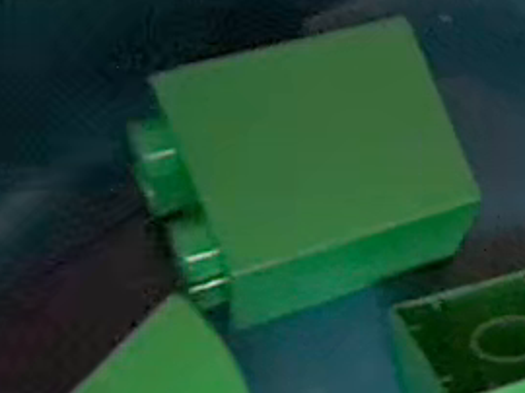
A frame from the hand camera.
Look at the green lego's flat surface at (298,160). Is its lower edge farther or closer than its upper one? closer
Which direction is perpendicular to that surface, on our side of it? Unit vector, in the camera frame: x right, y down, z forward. (0.04, -0.33, -0.94)
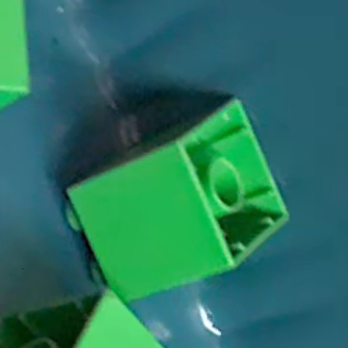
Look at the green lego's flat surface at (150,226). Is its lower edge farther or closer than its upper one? farther
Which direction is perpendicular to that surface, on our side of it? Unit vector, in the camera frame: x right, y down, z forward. (-0.41, 0.37, -0.83)
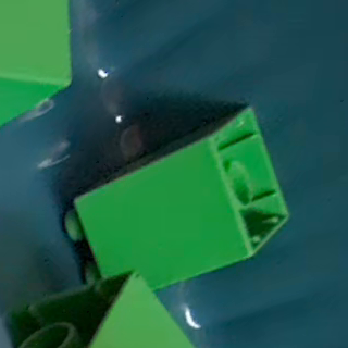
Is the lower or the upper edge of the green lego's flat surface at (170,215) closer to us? upper
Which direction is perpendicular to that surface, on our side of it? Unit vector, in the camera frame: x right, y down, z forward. (-0.10, 0.23, -0.97)
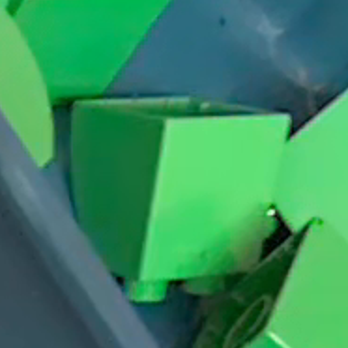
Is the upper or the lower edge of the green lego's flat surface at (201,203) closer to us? upper
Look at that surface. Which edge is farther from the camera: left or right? right
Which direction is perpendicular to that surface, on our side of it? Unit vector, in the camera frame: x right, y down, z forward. (0.59, 0.17, -0.78)
